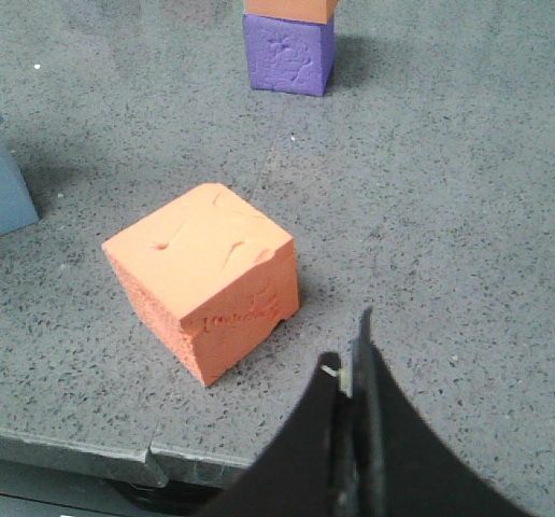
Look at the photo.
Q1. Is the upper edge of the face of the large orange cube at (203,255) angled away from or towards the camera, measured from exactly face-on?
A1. Away from the camera

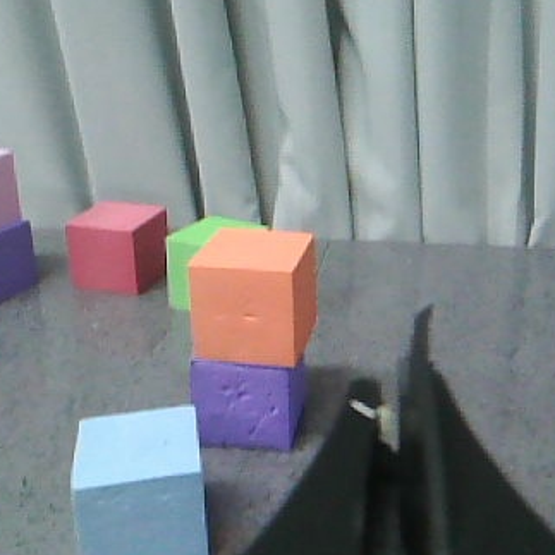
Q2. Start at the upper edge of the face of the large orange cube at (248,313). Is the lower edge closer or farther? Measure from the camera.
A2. Farther

